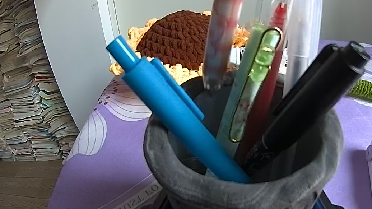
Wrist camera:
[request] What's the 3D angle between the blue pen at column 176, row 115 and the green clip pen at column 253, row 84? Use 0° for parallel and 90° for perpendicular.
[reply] 52 degrees
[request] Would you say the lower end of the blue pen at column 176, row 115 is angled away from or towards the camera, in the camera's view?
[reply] away from the camera
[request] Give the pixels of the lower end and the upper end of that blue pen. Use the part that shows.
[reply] column 243, row 186 and column 113, row 40
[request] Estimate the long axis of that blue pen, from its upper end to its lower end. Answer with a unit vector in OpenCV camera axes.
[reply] [0.62, 0.72, 0.31]
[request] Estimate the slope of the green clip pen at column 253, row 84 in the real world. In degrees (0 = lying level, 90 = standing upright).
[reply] 64 degrees
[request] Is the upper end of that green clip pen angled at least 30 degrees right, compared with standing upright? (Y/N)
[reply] N
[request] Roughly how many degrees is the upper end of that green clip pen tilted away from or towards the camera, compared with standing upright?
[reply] 19 degrees away from the camera
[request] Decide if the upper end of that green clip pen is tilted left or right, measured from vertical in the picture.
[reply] right
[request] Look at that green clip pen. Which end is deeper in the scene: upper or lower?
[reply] the lower end
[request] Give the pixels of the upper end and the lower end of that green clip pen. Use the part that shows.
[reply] column 275, row 27 and column 231, row 141
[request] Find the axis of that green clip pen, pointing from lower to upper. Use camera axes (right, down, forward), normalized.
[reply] [0.24, -0.91, -0.35]
